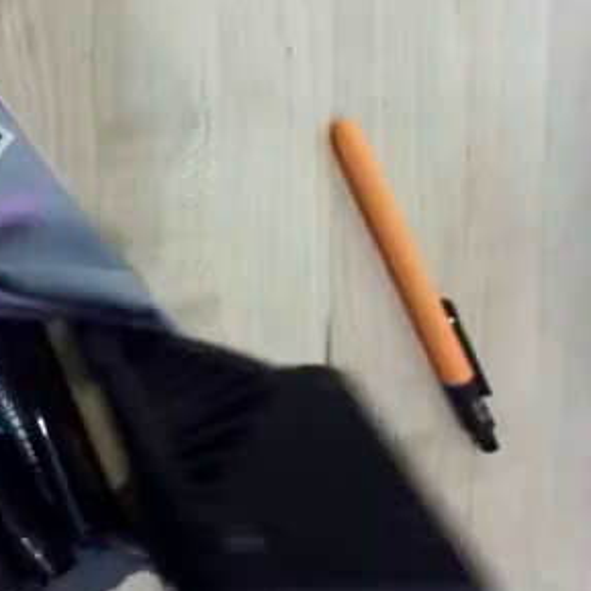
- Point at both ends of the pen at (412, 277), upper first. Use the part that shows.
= (334, 120) and (497, 449)
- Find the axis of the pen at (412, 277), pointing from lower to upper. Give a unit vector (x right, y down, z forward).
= (-0.40, -0.85, -0.35)
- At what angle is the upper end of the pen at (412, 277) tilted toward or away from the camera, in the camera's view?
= 23 degrees toward
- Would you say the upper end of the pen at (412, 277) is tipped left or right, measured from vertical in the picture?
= left
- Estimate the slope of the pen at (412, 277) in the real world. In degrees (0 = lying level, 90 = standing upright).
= 2 degrees
